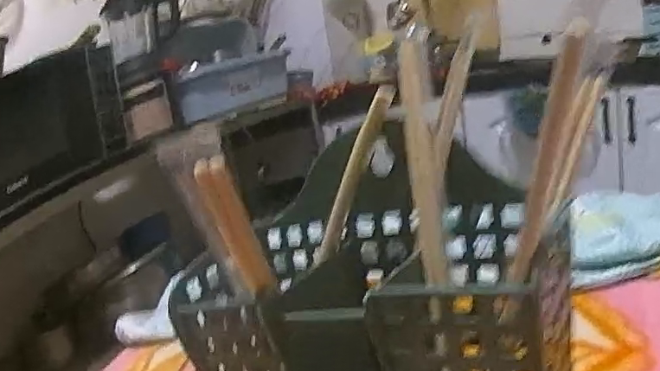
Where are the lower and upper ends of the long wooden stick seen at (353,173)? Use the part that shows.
(323,264) and (388,85)
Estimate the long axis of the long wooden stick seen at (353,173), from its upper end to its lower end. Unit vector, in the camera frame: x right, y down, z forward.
[-0.27, 0.94, 0.21]
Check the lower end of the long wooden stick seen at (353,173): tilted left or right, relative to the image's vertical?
left
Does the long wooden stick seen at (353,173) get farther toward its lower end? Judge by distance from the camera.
yes
